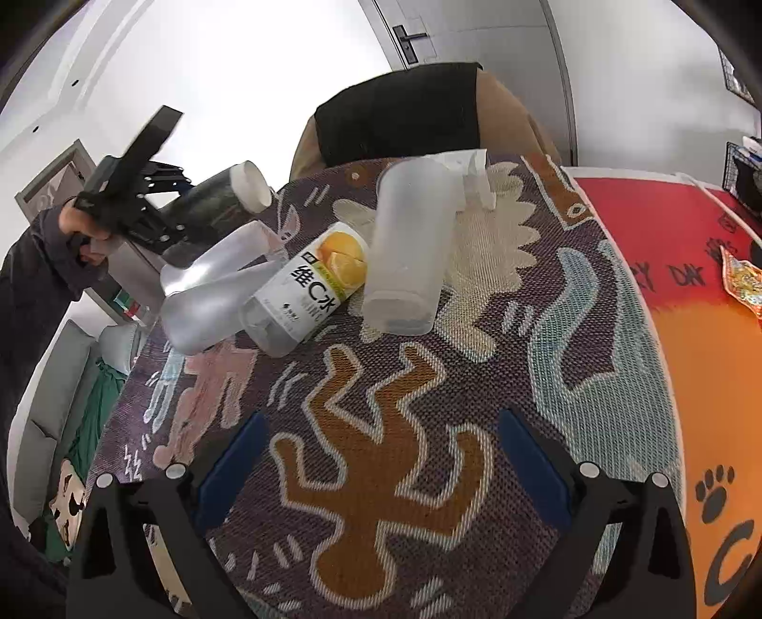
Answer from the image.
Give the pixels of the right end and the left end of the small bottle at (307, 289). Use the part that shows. (362, 238) and (254, 343)
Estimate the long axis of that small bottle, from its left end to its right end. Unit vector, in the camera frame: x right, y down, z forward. x=0.70, y=-0.69, z=0.18
